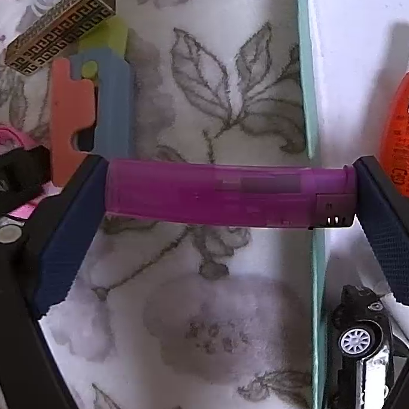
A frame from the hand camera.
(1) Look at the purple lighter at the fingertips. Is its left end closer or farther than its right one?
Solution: farther
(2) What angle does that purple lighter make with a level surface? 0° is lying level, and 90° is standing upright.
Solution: 5 degrees
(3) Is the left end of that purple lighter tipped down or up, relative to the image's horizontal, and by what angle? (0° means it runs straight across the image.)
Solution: 5 degrees up
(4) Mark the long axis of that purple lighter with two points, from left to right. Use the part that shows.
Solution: <106, 181> and <355, 202>
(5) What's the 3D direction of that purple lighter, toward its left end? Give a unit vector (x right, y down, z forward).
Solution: [-0.97, -0.10, 0.21]
